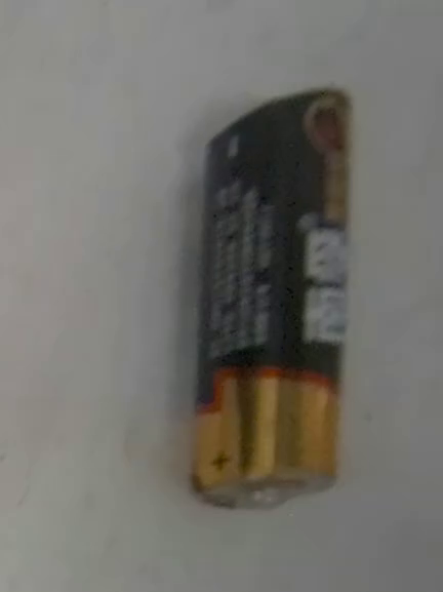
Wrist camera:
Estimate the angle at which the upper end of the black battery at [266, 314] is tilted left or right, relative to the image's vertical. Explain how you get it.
Ends: upper [273, 99]; lower [261, 507]
Result: Right by 2°
